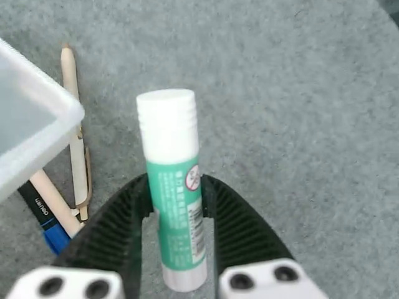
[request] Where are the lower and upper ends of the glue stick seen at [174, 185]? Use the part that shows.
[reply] [188, 291] and [161, 89]
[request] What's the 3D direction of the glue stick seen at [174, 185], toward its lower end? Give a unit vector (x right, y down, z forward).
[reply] [0.10, 0.95, 0.28]
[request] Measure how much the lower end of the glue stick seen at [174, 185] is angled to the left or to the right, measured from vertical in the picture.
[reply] 8° to the right.
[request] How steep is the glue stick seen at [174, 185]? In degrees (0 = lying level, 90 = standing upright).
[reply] 15°.
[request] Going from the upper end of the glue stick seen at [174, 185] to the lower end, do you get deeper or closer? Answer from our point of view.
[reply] Deeper.
